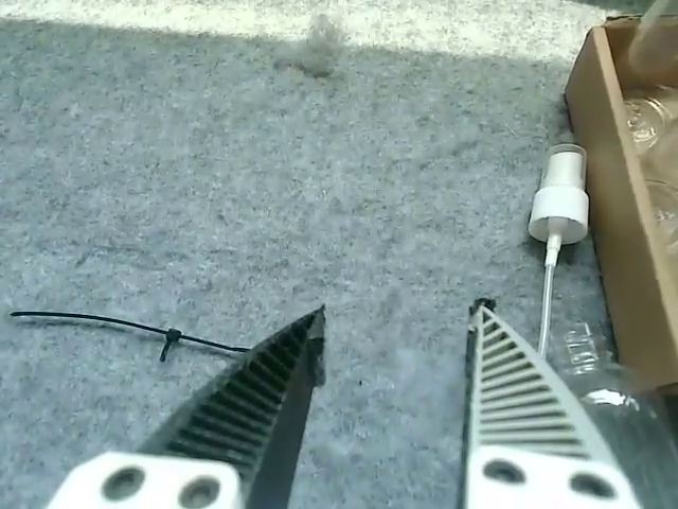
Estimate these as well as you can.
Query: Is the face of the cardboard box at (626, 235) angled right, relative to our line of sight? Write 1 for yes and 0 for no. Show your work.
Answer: Normal (right, down, forward): [-1.00, 0.01, 0.09]
Result: 0
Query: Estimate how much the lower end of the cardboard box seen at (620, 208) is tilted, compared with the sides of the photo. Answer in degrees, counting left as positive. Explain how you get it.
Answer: Ends: lower (655, 392); upper (584, 27)
Result: -11
